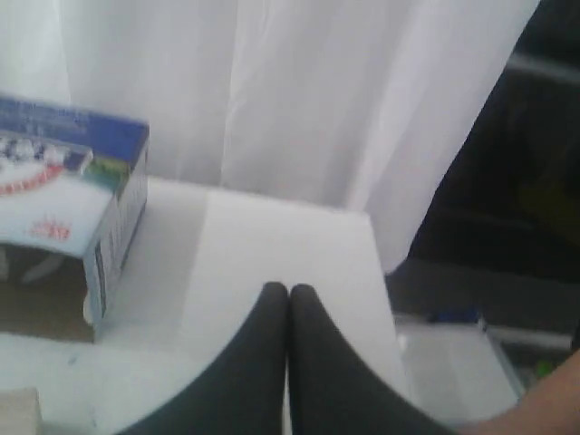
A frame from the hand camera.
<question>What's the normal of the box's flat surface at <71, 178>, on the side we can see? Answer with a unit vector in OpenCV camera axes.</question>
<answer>[0.22, -0.73, -0.65]</answer>
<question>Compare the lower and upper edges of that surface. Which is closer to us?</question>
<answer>the lower edge</answer>
